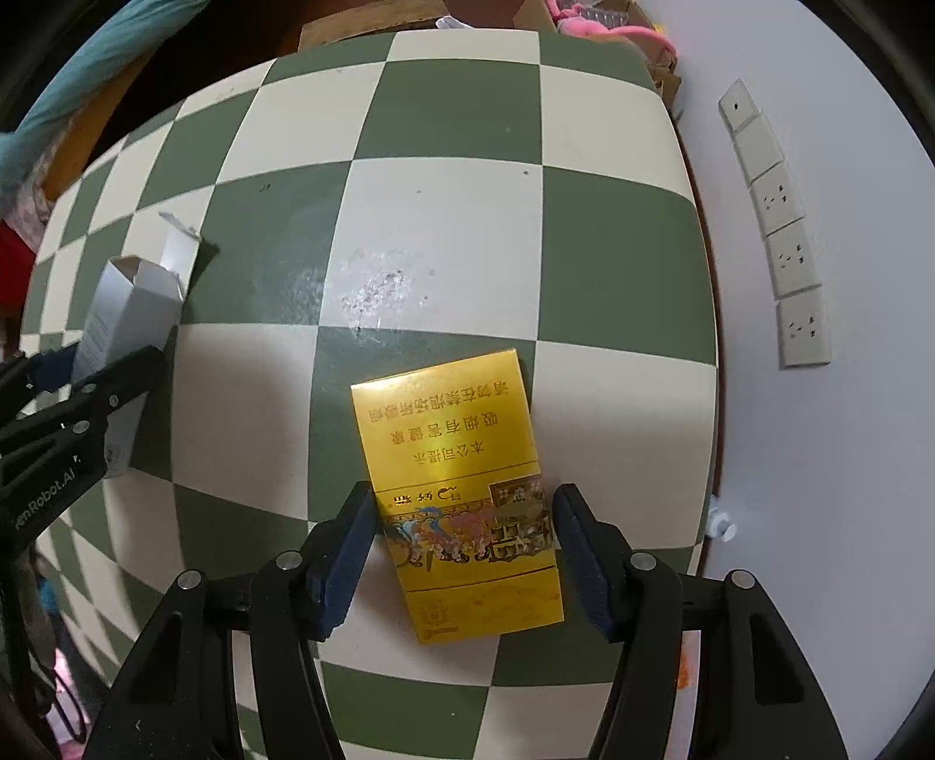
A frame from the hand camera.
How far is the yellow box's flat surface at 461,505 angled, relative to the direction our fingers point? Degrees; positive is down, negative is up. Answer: -16
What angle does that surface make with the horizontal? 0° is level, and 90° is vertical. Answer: 3 deg
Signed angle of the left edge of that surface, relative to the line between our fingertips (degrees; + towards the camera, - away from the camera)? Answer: -1
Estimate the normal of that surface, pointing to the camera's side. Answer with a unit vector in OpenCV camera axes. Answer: [-0.01, -0.07, -1.00]
